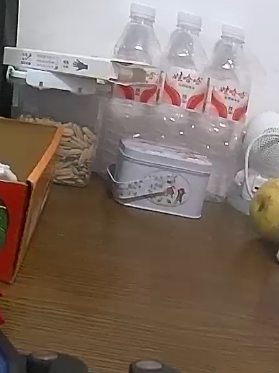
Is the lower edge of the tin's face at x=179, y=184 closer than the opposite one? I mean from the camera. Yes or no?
No.
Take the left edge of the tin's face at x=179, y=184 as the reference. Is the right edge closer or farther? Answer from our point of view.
Farther.
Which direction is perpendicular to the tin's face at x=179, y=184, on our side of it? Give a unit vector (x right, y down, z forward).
(0.18, 0.23, -0.95)
